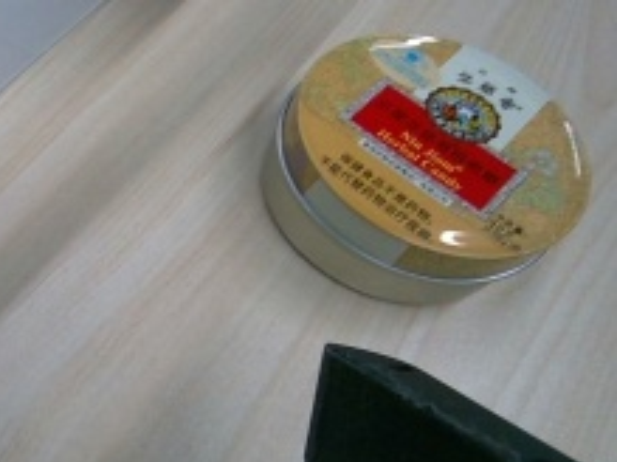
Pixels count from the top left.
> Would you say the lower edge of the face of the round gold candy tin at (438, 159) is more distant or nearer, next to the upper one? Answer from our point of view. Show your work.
Normal (right, down, forward): x=0.41, y=-0.54, z=-0.74
Result: Nearer
